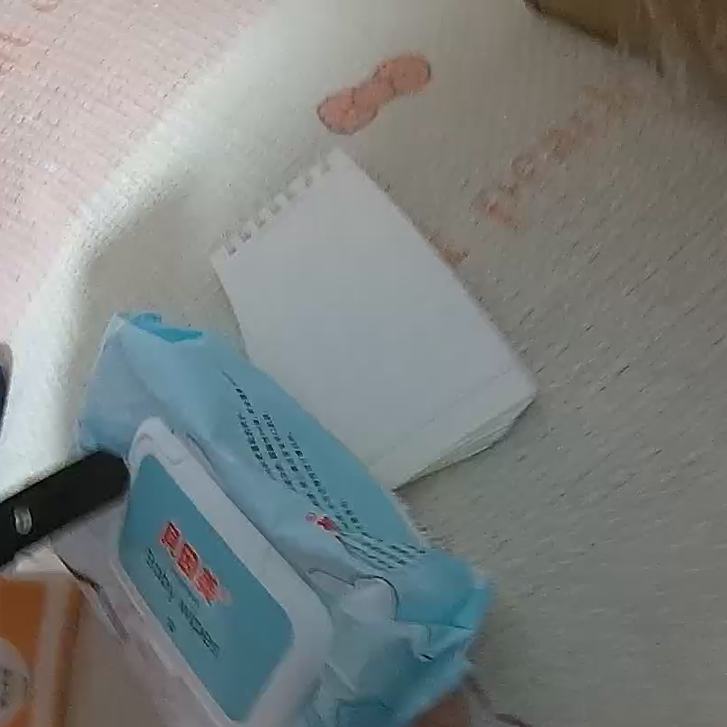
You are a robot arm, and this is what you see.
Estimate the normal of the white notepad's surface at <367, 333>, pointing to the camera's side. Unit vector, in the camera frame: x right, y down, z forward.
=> (-0.50, -0.30, -0.81)
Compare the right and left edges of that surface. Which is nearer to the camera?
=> right
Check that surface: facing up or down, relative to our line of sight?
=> up
